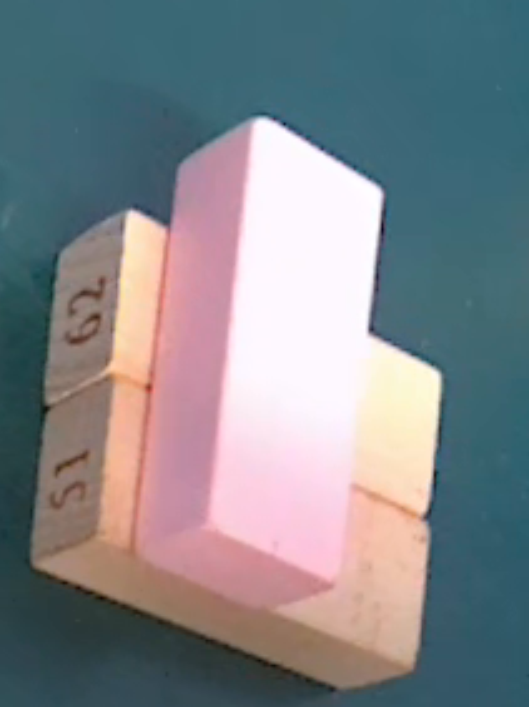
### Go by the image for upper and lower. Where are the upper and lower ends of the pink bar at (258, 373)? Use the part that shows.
(280, 117) and (238, 608)

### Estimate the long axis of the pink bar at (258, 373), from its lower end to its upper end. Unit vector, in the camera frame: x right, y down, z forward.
x=0.01, y=-0.91, z=0.41

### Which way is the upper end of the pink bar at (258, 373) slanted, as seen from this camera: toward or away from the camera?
Away.

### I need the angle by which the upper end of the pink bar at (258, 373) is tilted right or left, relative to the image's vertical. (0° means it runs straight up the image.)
Right by 5°.

